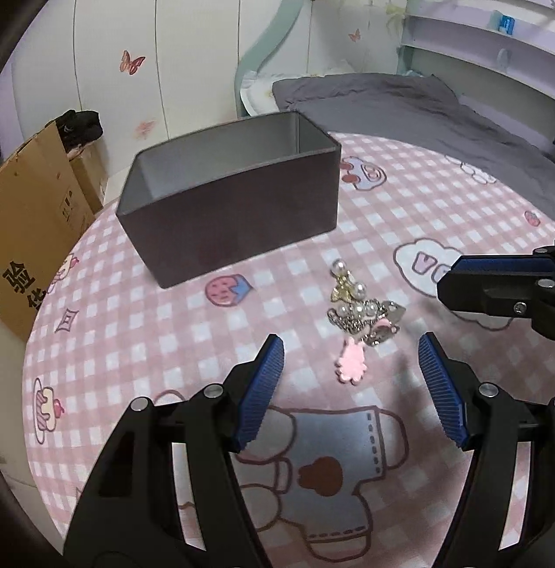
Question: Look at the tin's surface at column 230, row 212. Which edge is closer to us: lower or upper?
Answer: Upper.

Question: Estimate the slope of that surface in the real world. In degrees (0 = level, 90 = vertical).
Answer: 90 deg.

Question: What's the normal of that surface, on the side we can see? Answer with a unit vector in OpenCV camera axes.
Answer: (0.32, 0.73, -0.60)

